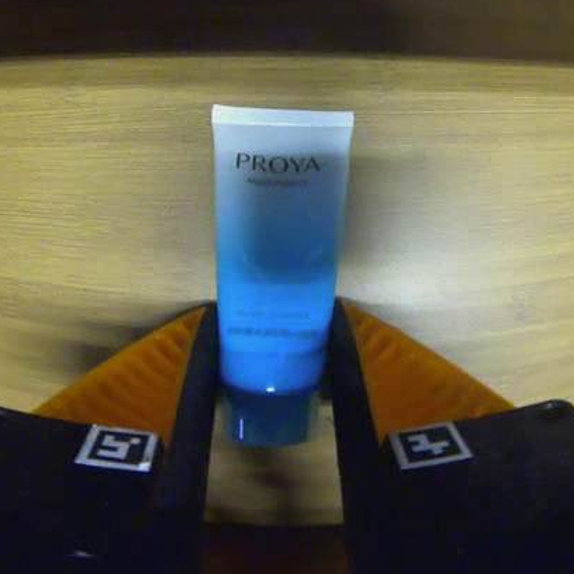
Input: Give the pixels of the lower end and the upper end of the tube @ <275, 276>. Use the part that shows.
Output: <270, 445> and <280, 104>
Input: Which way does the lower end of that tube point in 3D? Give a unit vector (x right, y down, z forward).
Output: [-0.03, 0.92, 0.38]
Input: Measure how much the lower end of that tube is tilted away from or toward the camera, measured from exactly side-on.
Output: Away by 26 degrees.
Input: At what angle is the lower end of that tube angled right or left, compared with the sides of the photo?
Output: Left by 2 degrees.
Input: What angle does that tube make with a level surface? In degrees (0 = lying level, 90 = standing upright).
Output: 11 degrees.
